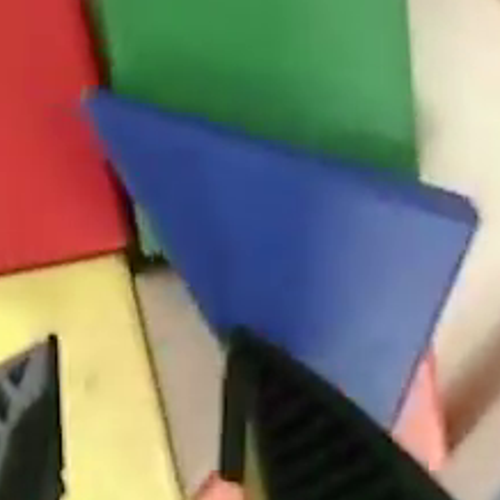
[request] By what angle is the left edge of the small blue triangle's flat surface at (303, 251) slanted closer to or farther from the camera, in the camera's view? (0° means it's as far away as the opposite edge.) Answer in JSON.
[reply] {"direction": "closer", "degrees": 3}
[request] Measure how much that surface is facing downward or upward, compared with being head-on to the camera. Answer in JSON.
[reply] {"direction": "down", "degrees": 21}
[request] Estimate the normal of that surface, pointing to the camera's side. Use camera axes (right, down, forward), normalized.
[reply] x=0.00, y=0.36, z=-0.93
